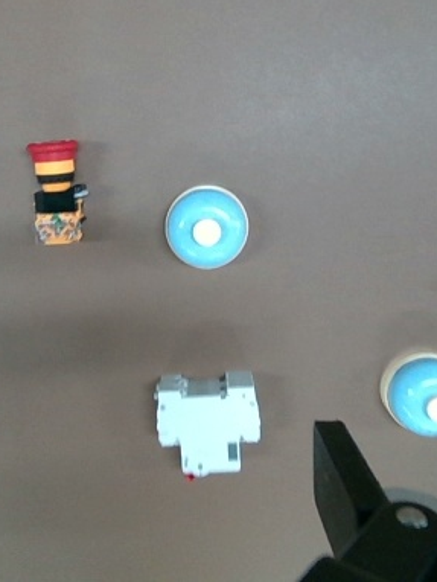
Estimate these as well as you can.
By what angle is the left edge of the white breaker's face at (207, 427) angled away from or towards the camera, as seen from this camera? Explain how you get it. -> Normal (right, down, forward): x=0.01, y=0.21, z=-0.98
Result: 1 deg away from the camera
